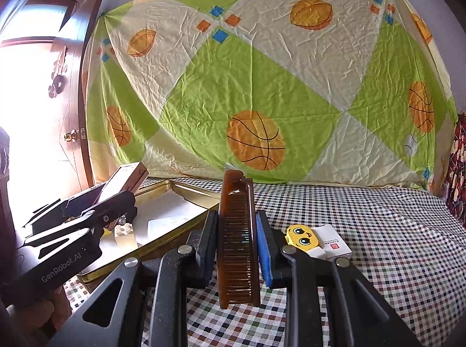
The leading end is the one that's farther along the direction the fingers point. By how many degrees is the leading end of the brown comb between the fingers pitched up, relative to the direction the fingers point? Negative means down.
36
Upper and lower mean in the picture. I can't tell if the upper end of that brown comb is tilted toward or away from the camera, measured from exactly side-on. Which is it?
away
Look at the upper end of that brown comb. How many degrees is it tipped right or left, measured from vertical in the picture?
0°
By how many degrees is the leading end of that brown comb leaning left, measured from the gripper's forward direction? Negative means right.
0
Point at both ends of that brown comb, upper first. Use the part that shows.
(237, 169) and (239, 308)
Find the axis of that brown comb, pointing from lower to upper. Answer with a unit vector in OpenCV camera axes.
(0.01, -0.79, 0.61)
